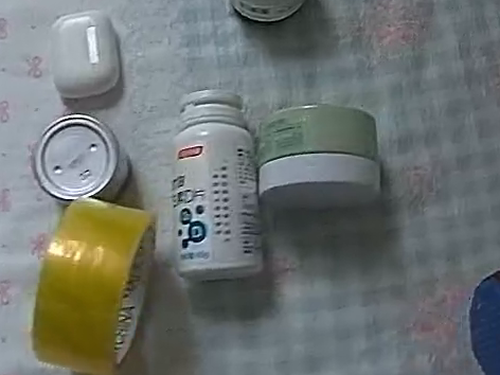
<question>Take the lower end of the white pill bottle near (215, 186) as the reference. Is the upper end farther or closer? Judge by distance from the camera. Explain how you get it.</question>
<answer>Ends: upper (212, 90); lower (218, 281)
Axis, lower to upper (right, down, forward): x=-0.05, y=-0.96, z=0.27
Result: farther</answer>
